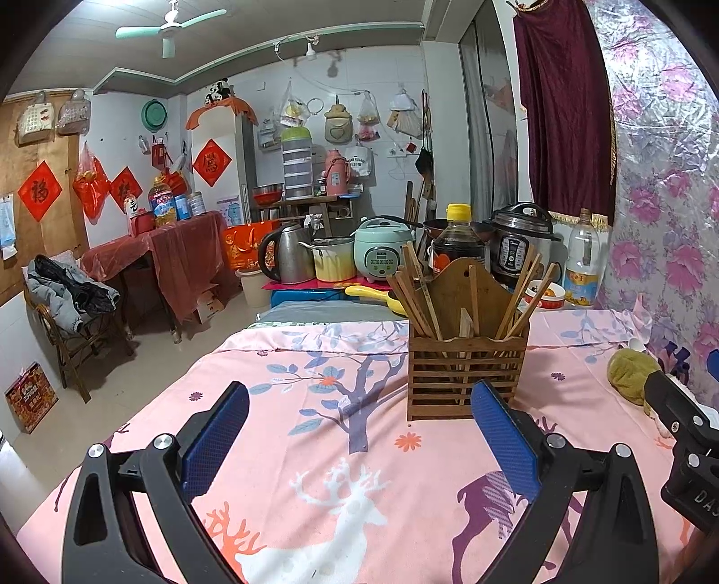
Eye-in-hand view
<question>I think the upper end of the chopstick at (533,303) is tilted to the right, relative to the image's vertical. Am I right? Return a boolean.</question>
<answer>true</answer>
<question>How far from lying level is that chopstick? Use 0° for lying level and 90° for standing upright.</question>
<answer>66°</answer>
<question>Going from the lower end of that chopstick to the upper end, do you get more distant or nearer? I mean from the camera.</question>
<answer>nearer</answer>
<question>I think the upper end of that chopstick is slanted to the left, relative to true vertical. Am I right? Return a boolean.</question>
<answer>false</answer>
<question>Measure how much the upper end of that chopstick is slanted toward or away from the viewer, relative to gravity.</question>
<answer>toward by 3°</answer>
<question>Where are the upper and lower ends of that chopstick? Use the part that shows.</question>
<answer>(556,263) and (507,342)</answer>
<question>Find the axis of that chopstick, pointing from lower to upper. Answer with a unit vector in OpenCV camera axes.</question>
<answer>x=0.24, y=-0.81, z=-0.54</answer>
